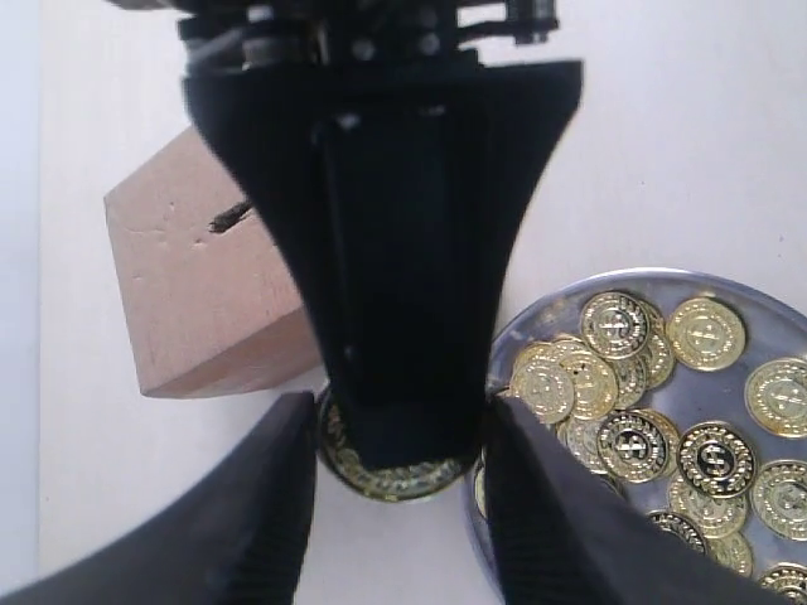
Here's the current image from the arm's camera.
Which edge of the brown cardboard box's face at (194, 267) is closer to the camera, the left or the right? the right edge
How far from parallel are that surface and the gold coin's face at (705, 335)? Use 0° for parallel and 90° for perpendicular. 8 degrees
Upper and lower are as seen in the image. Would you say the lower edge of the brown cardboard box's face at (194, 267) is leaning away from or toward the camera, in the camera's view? toward the camera
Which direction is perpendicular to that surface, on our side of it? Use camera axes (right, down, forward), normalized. [-0.51, -0.10, -0.85]
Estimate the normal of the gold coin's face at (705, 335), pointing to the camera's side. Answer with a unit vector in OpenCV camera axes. [-0.52, 0.04, -0.85]
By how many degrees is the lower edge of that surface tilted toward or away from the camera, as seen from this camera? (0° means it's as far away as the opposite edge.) away from the camera by 5 degrees
